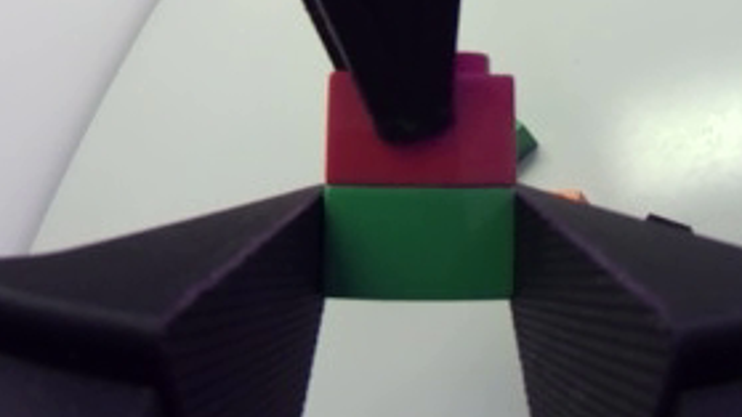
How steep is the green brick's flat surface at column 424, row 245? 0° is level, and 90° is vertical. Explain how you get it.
Normal (right, down, forward): [-0.07, -0.04, -1.00]
Up: [-0.57, -0.44, -0.69]
Result: 41°

